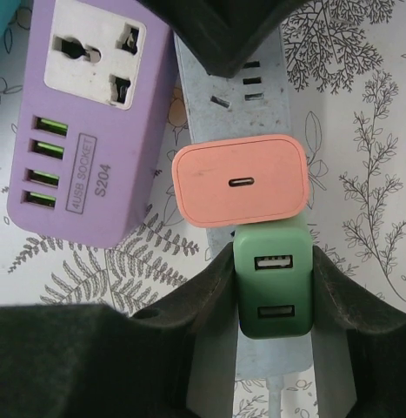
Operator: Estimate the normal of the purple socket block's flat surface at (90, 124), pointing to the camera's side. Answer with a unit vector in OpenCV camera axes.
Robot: x=-0.12, y=0.24, z=-0.96
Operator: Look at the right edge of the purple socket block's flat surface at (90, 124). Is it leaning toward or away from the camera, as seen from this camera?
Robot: Toward the camera
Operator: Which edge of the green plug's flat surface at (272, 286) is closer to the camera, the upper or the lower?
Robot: The upper edge
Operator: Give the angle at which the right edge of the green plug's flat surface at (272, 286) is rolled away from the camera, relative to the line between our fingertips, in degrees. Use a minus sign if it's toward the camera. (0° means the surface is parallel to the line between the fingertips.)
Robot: 2
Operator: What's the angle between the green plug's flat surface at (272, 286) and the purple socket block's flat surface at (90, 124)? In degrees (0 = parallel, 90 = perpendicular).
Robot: 3°
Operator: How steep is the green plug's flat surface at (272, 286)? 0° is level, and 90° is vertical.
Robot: 3°
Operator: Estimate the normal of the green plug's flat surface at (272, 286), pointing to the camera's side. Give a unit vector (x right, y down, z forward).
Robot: x=-0.18, y=0.26, z=-0.95
